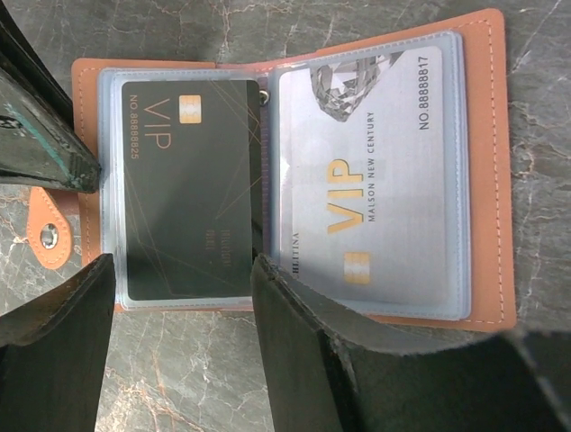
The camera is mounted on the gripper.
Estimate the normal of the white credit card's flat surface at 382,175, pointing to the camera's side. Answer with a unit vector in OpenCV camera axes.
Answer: (-0.19, 0.00, -0.98)
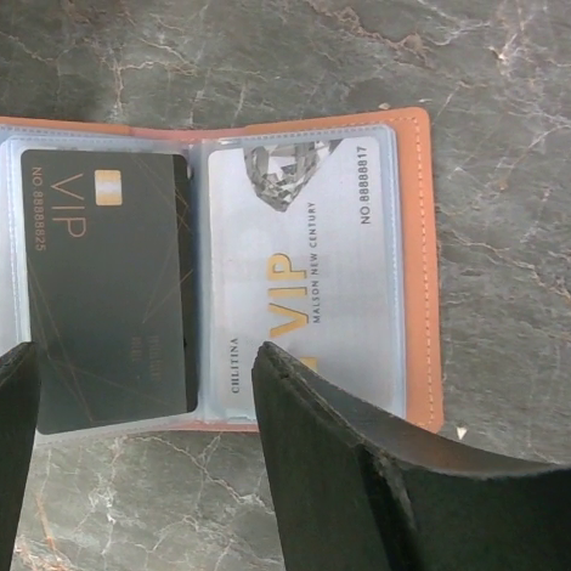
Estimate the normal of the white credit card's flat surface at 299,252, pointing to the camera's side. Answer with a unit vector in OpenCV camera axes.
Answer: (0.07, -0.02, -1.00)
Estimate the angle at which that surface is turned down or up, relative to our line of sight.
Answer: 5° up
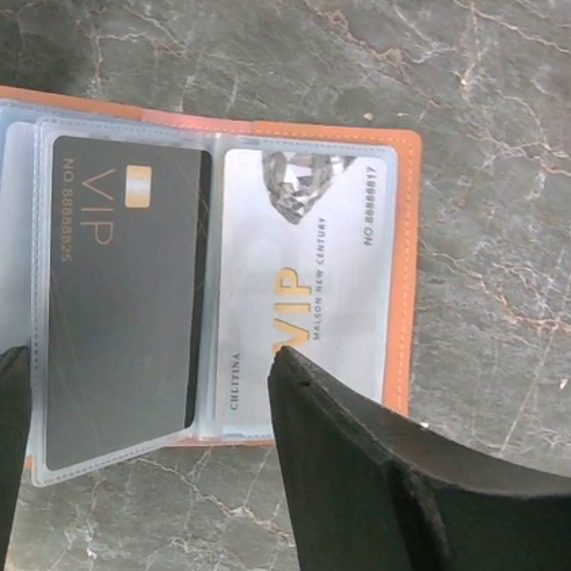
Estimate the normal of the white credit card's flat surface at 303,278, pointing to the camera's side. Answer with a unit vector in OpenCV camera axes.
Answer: (0.38, 0.16, -0.91)
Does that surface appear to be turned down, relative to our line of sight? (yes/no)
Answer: yes
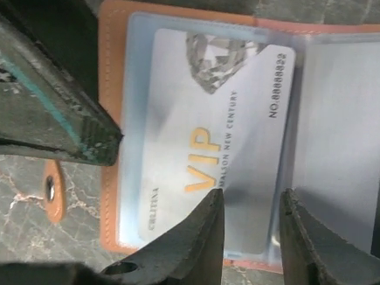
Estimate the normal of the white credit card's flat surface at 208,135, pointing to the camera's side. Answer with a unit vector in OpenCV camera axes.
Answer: (-0.20, 0.15, -0.97)
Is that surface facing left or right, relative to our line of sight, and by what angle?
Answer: 9° left
